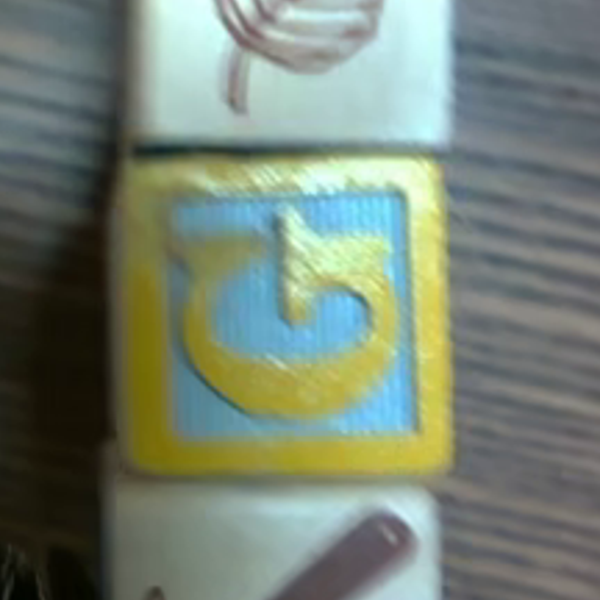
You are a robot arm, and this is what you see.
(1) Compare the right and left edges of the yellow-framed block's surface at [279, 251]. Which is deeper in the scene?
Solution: Right
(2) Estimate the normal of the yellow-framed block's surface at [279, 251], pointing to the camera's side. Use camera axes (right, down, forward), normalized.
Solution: x=0.25, y=0.00, z=-0.97
